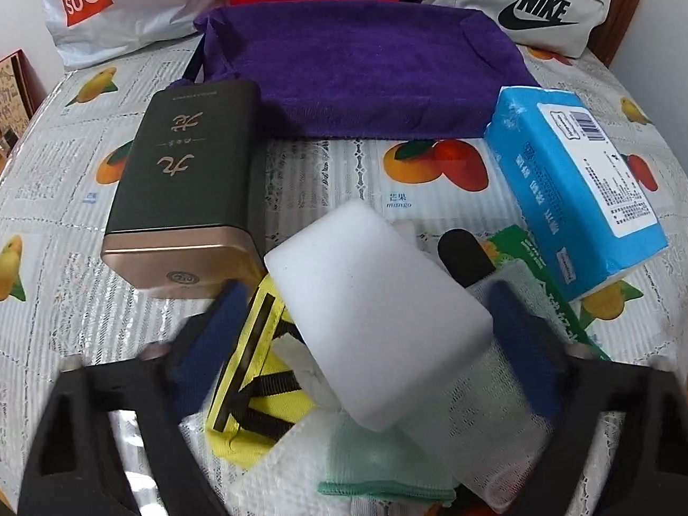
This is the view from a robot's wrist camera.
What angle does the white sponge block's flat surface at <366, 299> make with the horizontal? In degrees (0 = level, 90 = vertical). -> 26°
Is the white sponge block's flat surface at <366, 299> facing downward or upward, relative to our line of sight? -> Up
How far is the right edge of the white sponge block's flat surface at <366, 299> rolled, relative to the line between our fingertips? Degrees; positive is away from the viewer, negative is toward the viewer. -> -17
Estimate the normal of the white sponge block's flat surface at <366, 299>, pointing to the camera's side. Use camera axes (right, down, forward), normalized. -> (-0.33, -0.59, -0.74)
